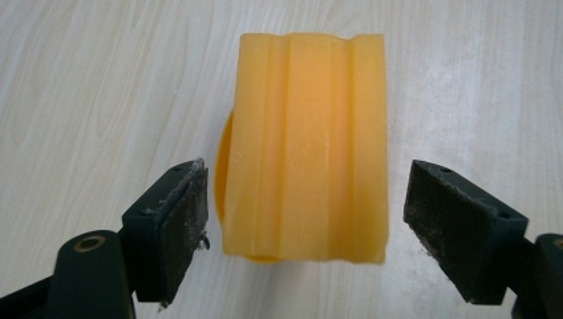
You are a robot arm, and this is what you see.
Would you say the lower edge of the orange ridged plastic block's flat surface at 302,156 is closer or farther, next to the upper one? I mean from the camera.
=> Closer.
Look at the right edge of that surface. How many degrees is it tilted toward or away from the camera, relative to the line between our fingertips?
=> Toward the camera by 3°.
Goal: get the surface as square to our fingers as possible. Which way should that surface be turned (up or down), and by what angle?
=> Turn it down by 29°.
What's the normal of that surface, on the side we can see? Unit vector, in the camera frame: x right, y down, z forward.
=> (-0.05, -0.19, -0.98)
